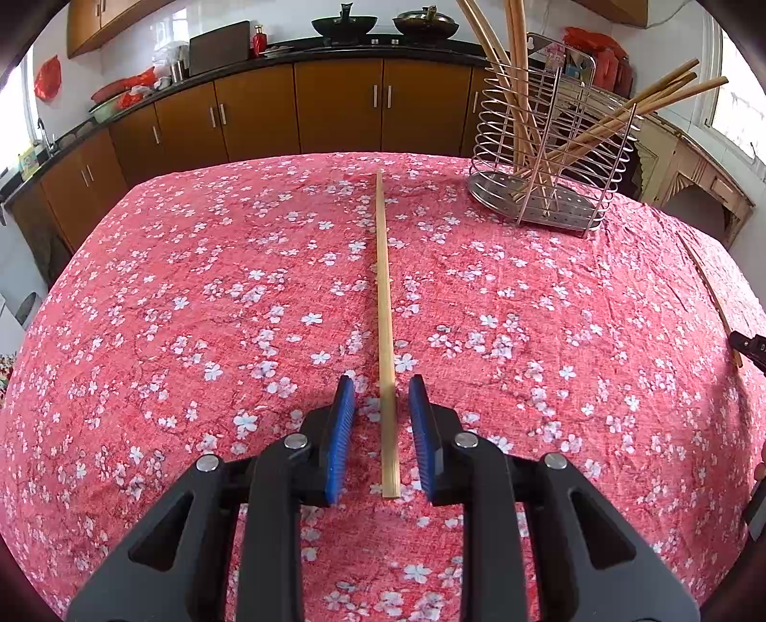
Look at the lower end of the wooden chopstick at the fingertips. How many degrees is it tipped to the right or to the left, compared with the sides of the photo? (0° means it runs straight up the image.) to the right by 2°
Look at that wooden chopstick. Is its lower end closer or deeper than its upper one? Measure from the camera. closer
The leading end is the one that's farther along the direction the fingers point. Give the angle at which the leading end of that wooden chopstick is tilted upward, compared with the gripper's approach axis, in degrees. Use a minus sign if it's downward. 36
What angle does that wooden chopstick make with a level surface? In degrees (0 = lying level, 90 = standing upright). 0°
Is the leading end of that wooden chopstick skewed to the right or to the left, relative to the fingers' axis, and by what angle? to the left by 2°
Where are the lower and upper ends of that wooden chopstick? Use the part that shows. (391, 498) and (378, 169)
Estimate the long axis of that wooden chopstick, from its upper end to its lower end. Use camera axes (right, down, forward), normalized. (0.03, 0.78, -0.62)
